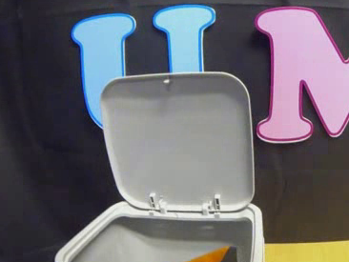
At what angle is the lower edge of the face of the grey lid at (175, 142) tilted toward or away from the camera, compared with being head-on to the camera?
away by 18°
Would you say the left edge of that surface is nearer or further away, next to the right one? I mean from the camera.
further away
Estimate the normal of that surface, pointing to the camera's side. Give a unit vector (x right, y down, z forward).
[-0.21, 0.27, -0.94]
